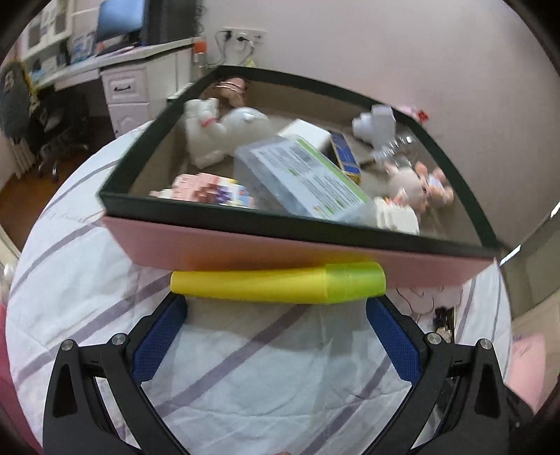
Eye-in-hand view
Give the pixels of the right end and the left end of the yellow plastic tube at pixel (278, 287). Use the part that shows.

(386, 280) and (170, 283)

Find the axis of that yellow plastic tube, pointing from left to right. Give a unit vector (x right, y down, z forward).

[1.00, -0.04, -0.08]

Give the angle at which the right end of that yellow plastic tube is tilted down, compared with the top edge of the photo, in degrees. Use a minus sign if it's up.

-1

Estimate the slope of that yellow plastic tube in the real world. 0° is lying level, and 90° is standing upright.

18 degrees.

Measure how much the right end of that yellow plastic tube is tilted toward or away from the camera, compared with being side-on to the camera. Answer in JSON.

{"direction": "toward", "degrees": 7}

